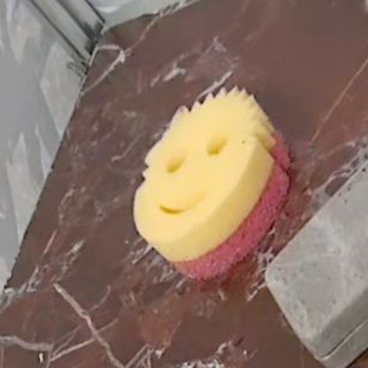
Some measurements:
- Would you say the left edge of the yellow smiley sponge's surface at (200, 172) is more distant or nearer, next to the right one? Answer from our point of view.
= More distant
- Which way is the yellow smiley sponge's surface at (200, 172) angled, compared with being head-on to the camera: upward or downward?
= Upward
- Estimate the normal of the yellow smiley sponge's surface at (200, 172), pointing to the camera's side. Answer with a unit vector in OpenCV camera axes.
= [-0.63, -0.57, -0.53]
